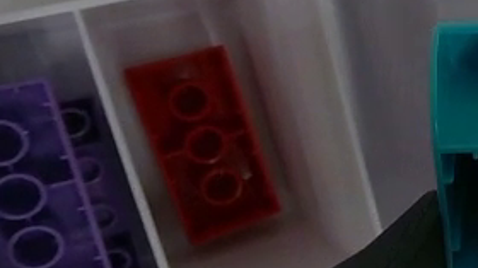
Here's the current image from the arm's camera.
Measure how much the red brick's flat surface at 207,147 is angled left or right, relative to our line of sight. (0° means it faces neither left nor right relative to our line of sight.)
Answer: 3 deg right
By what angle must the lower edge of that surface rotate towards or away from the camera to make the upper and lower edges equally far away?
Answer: Turn it 5 deg towards the camera
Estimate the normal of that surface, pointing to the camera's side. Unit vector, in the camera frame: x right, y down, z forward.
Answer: x=0.09, y=0.07, z=-0.99
